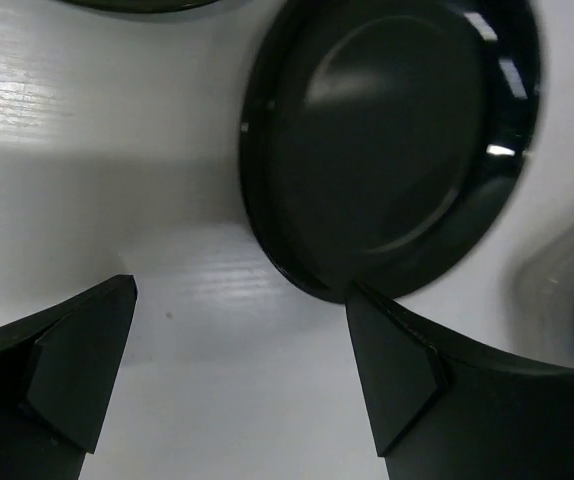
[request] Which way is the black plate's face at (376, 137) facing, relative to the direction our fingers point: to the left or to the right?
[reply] right
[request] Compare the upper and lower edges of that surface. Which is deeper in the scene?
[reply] the lower edge
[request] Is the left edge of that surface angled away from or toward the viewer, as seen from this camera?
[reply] toward
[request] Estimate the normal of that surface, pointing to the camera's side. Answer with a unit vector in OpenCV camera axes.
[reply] x=0.43, y=0.32, z=-0.85
